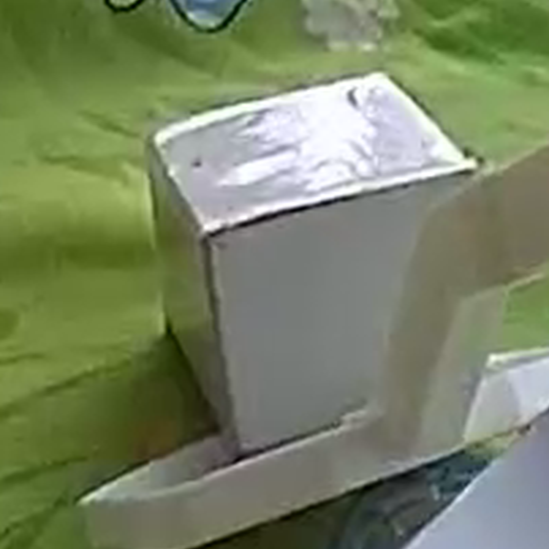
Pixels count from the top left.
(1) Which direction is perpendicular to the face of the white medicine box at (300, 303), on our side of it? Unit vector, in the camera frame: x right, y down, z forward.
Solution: x=0.23, y=0.29, z=-0.93
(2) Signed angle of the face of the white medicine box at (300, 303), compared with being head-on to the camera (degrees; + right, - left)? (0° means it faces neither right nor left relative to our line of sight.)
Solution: 15
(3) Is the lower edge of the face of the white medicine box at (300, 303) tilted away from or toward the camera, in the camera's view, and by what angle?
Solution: away by 18°
